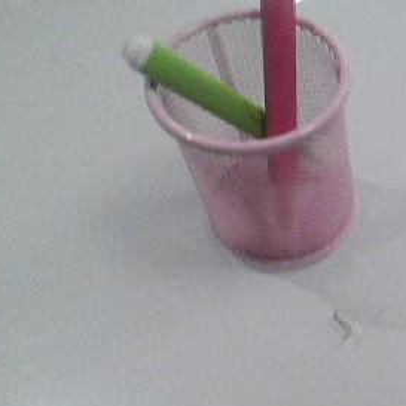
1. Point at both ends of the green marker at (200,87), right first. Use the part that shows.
(269,128) and (124,44)
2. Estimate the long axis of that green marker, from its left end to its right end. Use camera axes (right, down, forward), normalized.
[0.76, 0.31, 0.57]
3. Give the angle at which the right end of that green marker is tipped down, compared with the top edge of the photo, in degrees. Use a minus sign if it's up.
30
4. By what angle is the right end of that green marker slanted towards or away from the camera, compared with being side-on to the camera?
Away by 32 degrees
